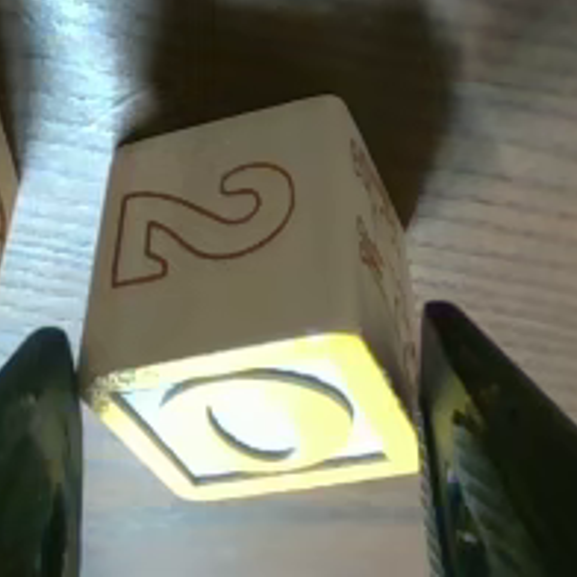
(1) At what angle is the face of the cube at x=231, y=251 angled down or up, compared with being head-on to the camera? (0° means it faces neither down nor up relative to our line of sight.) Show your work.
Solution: Normal (right, down, forward): x=-0.24, y=-0.58, z=-0.78
Result: up by 39°
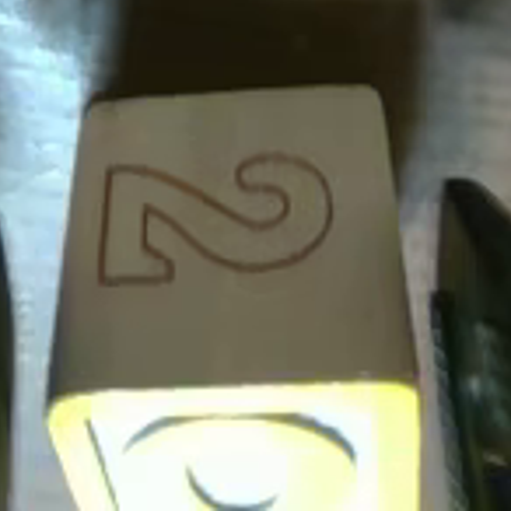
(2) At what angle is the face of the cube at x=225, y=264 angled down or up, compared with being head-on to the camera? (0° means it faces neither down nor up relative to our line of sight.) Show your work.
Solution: Normal (right, down, forward): x=-0.04, y=-0.53, z=-0.85
Result: up by 32°
